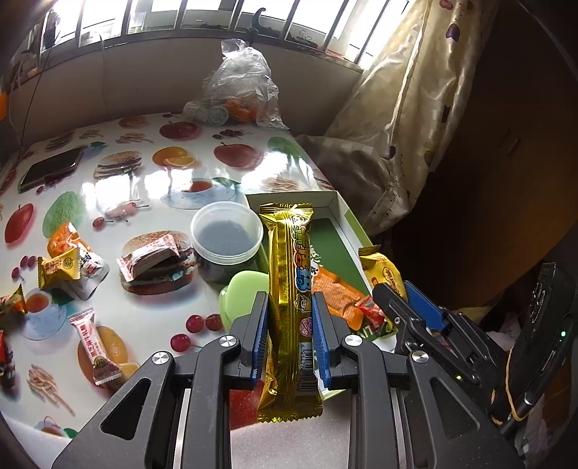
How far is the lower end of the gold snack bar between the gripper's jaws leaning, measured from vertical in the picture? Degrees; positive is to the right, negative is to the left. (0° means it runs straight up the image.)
2
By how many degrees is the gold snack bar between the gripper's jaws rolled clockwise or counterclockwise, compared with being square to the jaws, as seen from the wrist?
2° CCW
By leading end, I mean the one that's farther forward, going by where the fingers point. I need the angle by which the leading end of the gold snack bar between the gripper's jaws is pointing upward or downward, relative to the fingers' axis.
52° up
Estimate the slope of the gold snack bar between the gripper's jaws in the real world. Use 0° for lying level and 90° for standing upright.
13°
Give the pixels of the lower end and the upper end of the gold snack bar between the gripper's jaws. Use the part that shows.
[295, 422] and [288, 202]
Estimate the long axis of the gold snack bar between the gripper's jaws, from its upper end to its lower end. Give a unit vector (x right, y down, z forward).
(0.03, 0.91, -0.42)
